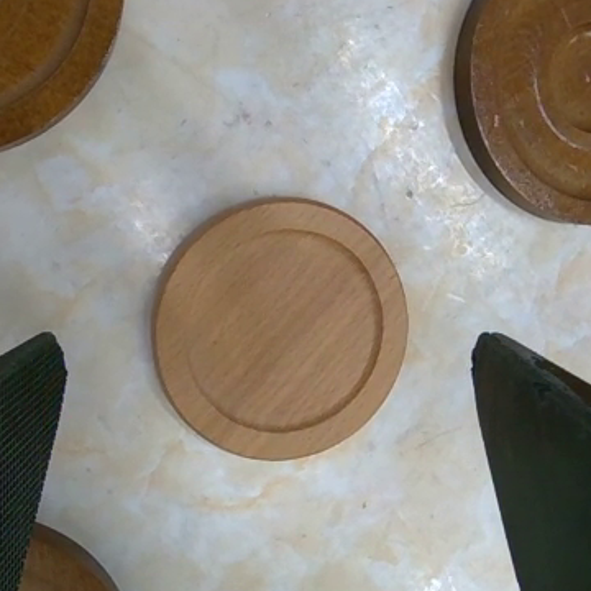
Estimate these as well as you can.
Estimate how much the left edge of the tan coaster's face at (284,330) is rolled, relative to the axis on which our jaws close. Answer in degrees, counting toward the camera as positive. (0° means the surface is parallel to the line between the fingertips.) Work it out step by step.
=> Normal (right, down, forward): x=0.28, y=0.14, z=-0.95
Line between the fingertips: x=1.00, y=0.00, z=0.04
Result: 14
